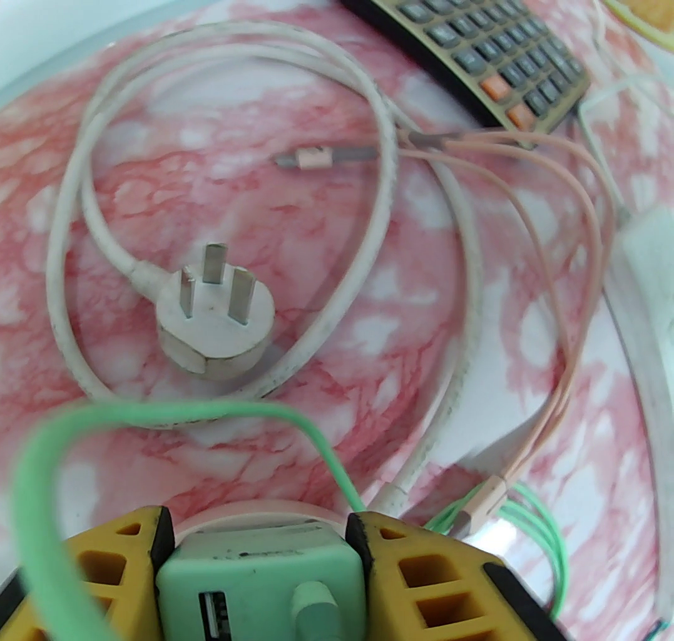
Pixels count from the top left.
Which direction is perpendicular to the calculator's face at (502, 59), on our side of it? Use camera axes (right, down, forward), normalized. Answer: x=0.28, y=-0.09, z=-0.96
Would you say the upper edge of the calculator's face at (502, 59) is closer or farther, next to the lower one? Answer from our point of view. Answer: farther
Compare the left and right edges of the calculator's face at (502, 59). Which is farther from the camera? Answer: right
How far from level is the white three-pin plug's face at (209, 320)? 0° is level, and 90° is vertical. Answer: 20 degrees
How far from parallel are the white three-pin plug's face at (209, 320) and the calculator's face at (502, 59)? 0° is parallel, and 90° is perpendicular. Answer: 25 degrees
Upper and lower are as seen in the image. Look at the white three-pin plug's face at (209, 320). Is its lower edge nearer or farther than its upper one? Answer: nearer
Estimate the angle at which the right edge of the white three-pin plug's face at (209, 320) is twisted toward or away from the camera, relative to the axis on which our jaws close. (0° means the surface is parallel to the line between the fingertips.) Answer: 6 degrees away
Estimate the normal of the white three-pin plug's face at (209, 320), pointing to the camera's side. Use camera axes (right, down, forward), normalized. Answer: x=0.30, y=-0.49, z=-0.82
